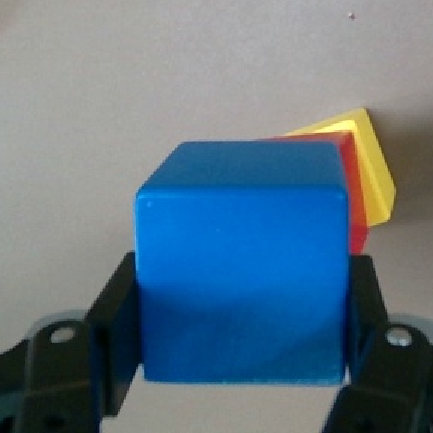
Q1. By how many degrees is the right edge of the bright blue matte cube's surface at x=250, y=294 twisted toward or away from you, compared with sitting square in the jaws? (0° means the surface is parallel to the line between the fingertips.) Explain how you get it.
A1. Normal (right, down, forward): x=-0.13, y=0.27, z=-0.95
Line between the fingertips: x=0.99, y=0.00, z=-0.12
Result: toward by 1 deg

